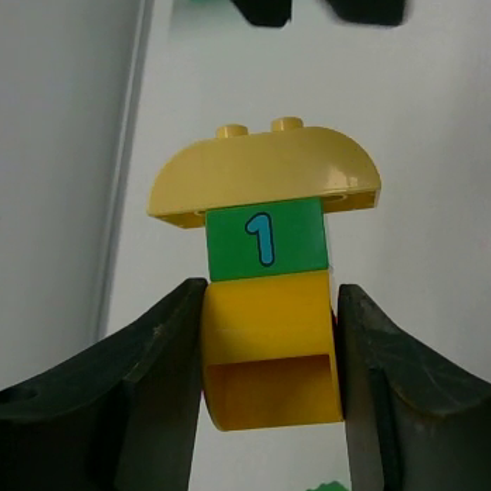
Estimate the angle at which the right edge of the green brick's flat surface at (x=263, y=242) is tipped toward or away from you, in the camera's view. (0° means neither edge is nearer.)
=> Toward me by 10 deg.
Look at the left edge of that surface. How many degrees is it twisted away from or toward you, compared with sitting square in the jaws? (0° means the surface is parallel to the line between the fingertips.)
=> Away from me by 7 deg.
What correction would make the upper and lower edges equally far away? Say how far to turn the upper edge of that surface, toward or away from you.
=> Turn it toward me by 2 deg.
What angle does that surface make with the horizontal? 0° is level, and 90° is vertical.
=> 31 deg.
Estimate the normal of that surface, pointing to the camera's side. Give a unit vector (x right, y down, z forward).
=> [-0.21, -0.03, -0.98]
